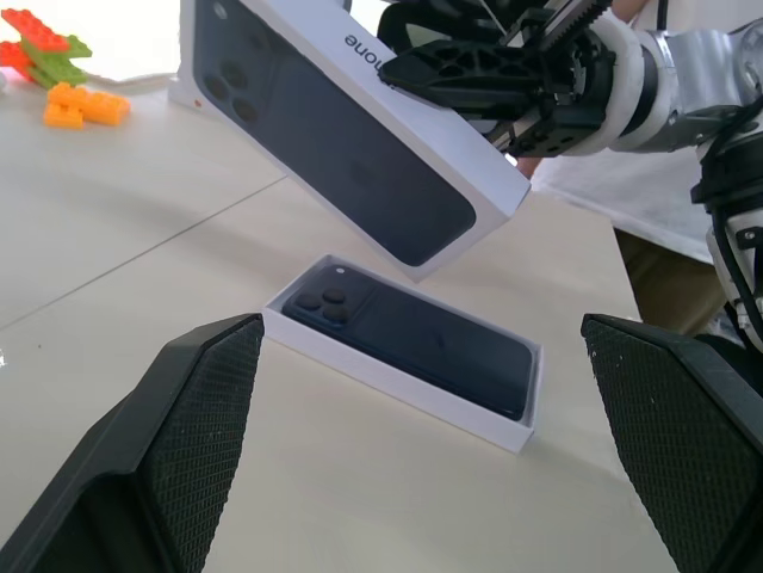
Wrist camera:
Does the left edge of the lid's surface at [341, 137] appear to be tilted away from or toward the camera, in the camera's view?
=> Away from the camera.
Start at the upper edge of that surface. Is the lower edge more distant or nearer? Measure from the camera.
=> More distant.
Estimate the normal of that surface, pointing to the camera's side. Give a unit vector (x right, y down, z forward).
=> [-0.49, 0.67, -0.55]
